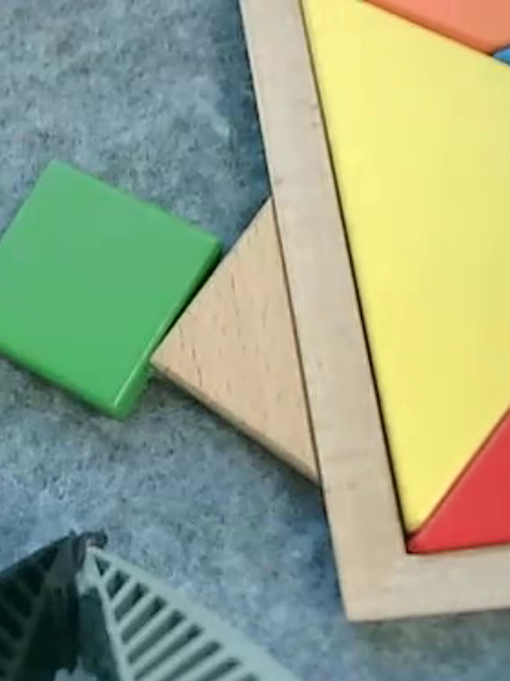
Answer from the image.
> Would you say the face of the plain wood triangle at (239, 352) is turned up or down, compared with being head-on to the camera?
Up.
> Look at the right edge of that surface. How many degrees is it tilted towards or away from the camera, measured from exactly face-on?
3° towards.
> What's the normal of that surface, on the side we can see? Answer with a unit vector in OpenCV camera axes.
(-0.03, -0.28, -0.96)
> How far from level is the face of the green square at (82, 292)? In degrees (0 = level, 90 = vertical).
2°.
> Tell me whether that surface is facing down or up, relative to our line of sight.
Up.
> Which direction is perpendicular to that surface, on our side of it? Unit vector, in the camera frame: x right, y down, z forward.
(-0.05, -0.27, -0.96)
